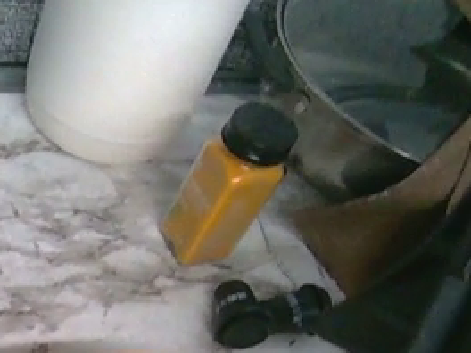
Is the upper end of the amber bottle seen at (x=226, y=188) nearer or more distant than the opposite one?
Nearer
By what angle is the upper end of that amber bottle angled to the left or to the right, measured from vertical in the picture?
Right by 31°
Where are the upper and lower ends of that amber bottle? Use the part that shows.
(x=275, y=107) and (x=181, y=262)
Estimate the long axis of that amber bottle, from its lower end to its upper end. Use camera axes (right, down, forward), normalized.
(0.41, -0.74, -0.53)
